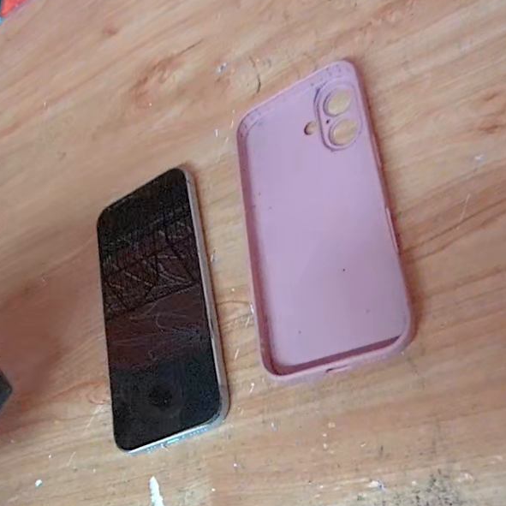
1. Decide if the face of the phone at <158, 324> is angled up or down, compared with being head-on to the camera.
up
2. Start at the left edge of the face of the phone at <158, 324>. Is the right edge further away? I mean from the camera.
no
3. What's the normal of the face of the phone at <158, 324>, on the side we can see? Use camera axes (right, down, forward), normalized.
[-0.50, -0.37, -0.78]
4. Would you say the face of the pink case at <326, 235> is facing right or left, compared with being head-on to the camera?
left
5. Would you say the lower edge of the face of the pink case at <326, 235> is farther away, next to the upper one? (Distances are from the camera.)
no
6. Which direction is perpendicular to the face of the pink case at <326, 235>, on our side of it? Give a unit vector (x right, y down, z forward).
[-0.50, -0.36, -0.78]
